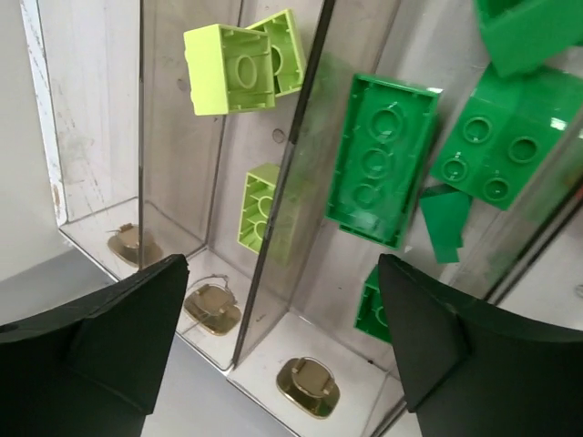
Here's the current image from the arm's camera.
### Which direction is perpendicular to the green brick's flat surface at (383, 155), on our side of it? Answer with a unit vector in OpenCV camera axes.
(-0.46, 0.39, -0.80)

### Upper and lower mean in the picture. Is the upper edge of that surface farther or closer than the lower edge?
Closer.

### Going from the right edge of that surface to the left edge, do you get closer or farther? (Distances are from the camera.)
Farther.

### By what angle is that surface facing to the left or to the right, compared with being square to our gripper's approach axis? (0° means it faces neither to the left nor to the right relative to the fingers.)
29 degrees to the left.

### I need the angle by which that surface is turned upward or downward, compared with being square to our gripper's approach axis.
24 degrees upward.

